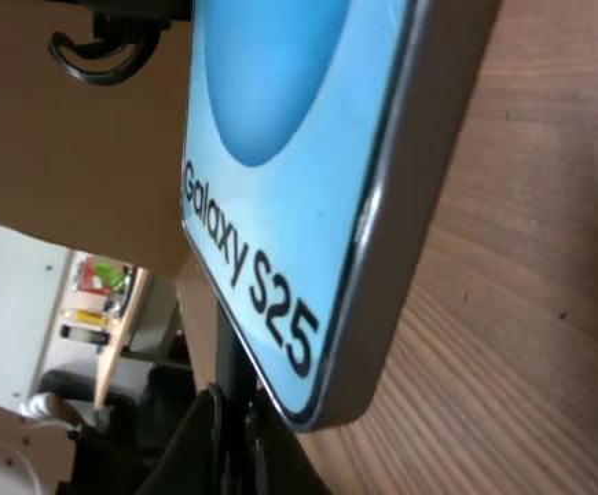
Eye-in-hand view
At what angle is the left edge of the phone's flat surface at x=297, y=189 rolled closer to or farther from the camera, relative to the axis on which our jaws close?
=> 69 deg farther
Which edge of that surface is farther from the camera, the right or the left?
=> left
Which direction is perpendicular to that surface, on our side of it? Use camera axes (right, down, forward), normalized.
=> x=-0.88, y=0.02, z=-0.47
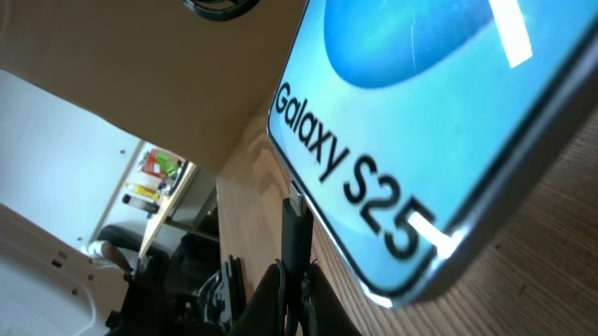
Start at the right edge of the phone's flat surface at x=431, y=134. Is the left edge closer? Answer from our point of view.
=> nope
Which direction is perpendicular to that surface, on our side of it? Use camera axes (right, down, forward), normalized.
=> x=-0.86, y=-0.17, z=-0.48
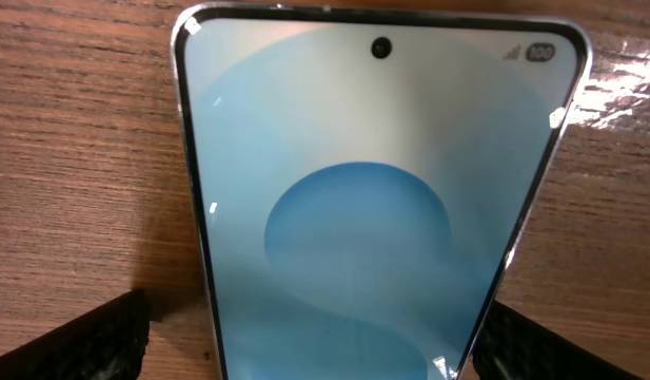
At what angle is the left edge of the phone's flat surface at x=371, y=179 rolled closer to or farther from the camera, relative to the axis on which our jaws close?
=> 0 deg
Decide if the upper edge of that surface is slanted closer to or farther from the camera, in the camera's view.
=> closer
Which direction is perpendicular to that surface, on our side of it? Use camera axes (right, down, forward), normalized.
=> x=0.03, y=0.44, z=-0.90
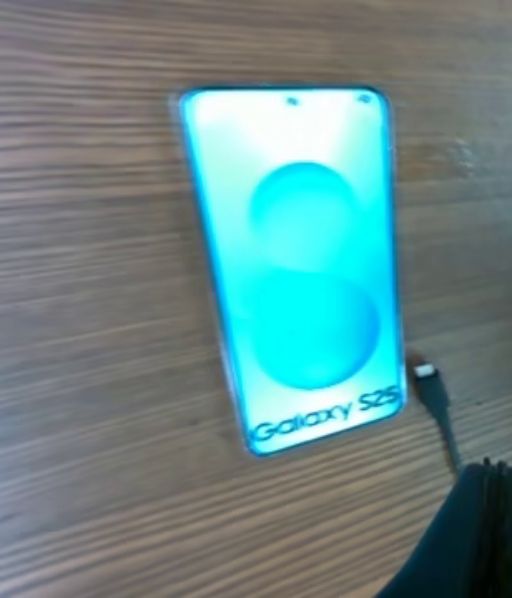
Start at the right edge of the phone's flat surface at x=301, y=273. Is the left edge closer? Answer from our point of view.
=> yep
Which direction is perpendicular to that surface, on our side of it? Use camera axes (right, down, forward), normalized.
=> x=0.17, y=0.32, z=-0.93
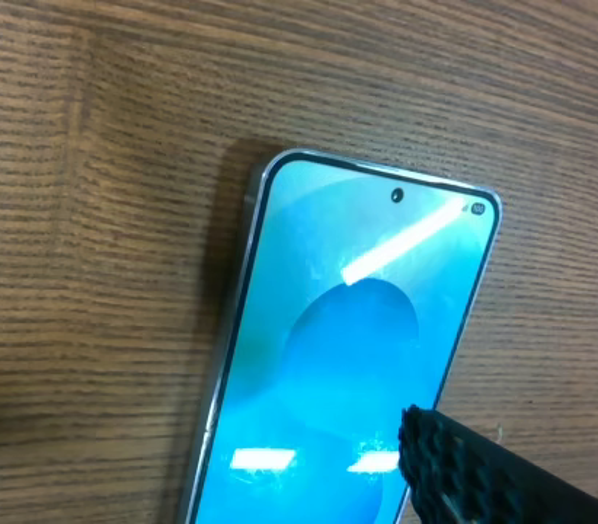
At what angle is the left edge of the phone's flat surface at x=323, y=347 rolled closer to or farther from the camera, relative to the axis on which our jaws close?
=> 17 deg closer
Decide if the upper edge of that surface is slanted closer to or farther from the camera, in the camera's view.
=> closer
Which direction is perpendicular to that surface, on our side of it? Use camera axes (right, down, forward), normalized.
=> x=0.49, y=0.27, z=-0.83
